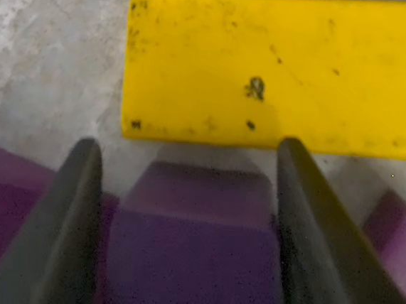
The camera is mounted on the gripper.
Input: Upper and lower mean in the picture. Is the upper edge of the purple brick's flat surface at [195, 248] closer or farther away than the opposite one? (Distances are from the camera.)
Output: closer
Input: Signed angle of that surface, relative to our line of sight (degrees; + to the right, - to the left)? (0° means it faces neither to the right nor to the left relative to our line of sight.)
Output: -5
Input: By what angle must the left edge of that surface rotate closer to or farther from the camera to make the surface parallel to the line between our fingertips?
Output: turn it closer to the camera by 5°
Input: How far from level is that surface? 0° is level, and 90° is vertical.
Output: 3°
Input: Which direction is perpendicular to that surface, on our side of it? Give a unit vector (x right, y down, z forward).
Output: [-0.08, 0.19, -0.98]
